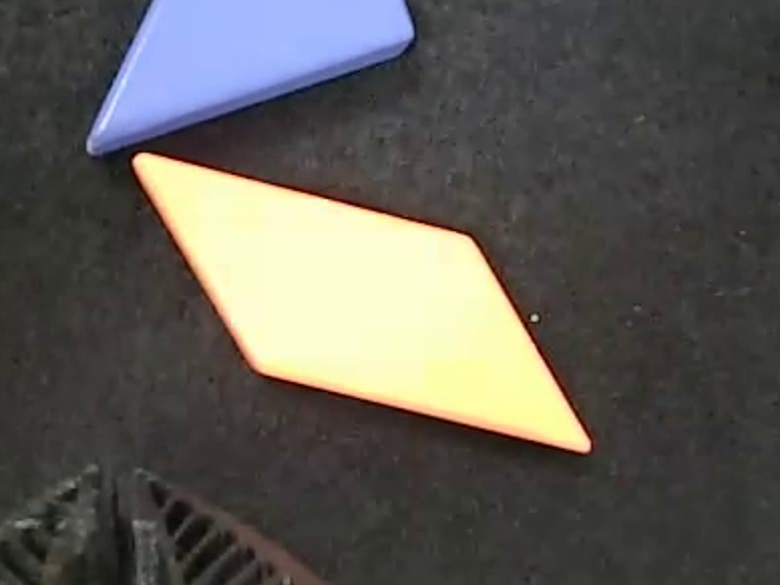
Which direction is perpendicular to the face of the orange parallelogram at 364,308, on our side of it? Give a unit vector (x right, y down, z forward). x=0.23, y=-0.12, z=-0.96
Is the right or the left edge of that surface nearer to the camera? Left
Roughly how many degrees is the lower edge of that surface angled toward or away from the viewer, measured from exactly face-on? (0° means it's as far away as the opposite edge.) 6° toward
